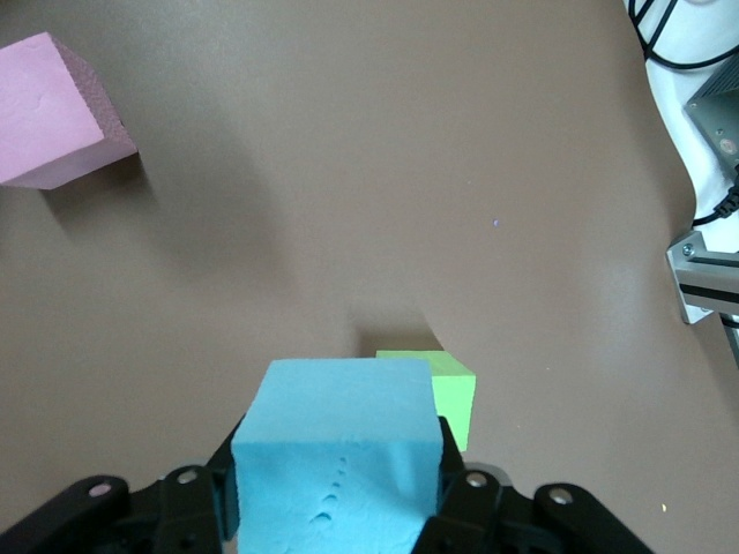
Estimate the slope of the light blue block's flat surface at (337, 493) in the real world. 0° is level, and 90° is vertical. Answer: 12 degrees.
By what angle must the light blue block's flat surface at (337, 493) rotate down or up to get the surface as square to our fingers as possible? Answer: Turn it up by 8 degrees.
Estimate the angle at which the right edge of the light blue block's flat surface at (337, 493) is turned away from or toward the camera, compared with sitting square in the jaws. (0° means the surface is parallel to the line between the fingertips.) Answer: Away from the camera by 1 degree.
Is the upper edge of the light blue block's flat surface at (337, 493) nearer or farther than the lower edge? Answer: Nearer.
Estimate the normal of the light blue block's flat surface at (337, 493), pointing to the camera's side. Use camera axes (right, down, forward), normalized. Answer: (0.01, 0.21, -0.98)
